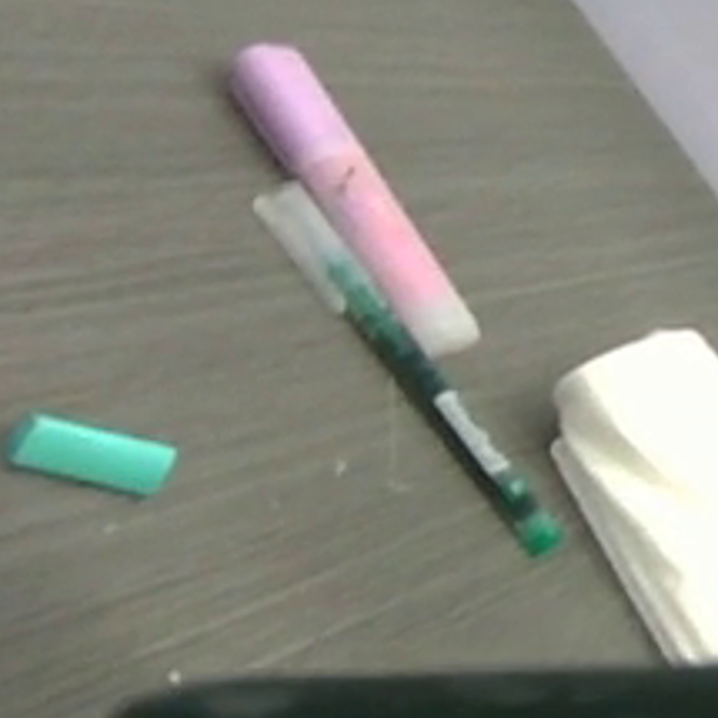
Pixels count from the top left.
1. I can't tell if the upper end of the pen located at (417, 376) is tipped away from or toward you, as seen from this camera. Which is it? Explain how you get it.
Ends: upper (272, 191); lower (553, 548)
Axis, lower to upper (right, down, forward): x=-0.54, y=-0.79, z=0.27
Result: away
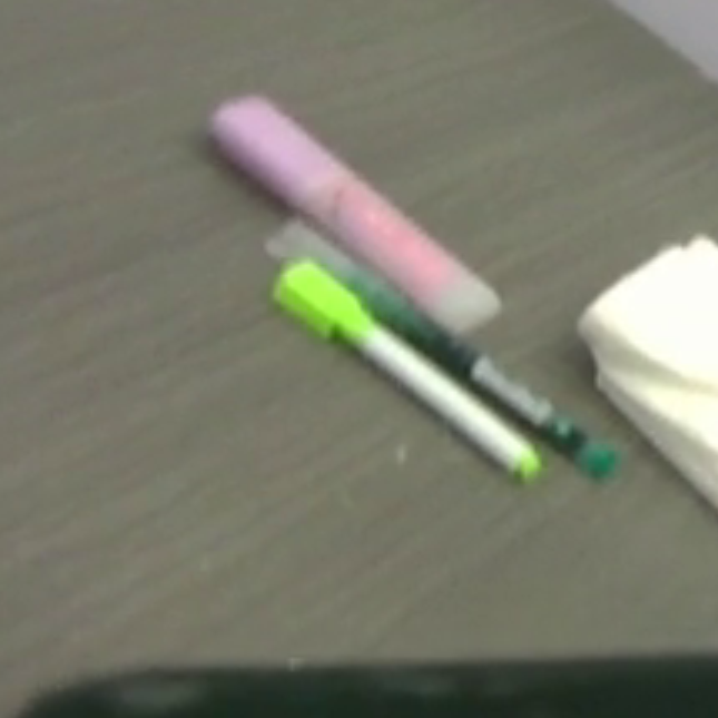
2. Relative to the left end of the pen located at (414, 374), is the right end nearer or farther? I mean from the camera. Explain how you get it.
Ends: right (537, 470); left (282, 271)
Axis, left to right (right, down, forward): x=0.69, y=0.64, z=-0.33
Result: nearer
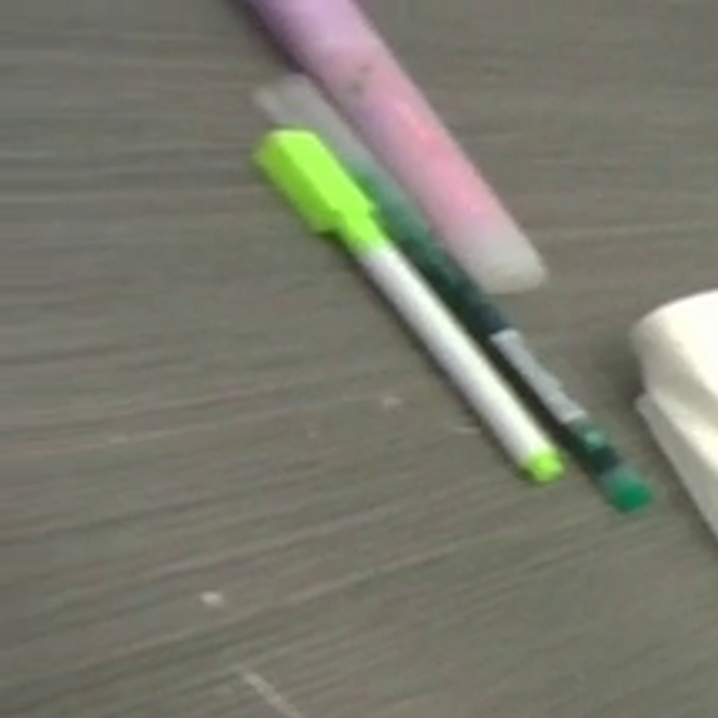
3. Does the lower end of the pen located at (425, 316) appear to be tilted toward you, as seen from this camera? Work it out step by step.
Ends: lower (553, 477); upper (275, 131)
Axis, upper to lower (right, down, forward): x=0.52, y=0.78, z=-0.35
Result: yes
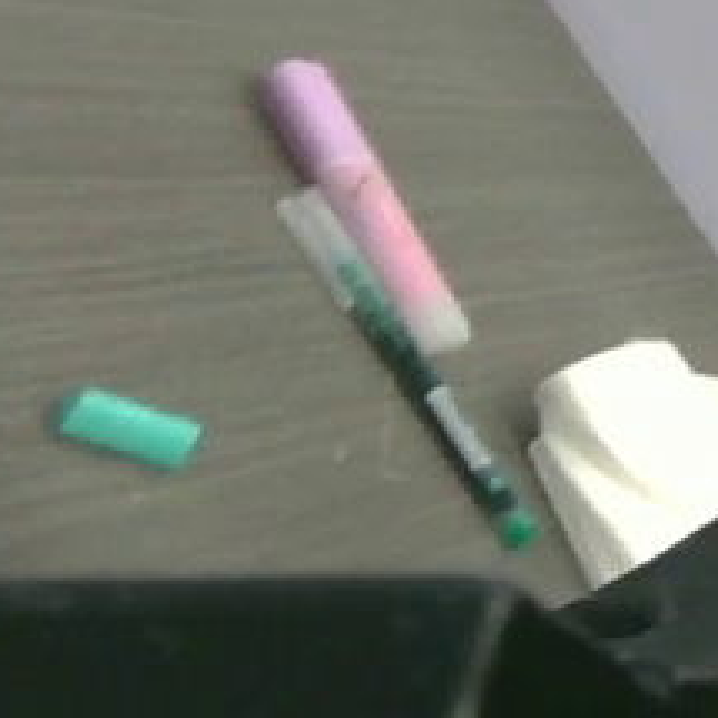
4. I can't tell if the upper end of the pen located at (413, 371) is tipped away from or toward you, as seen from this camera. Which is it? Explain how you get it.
Ends: upper (291, 195); lower (530, 541)
Axis, lower to upper (right, down, forward): x=-0.51, y=-0.81, z=0.29
Result: away
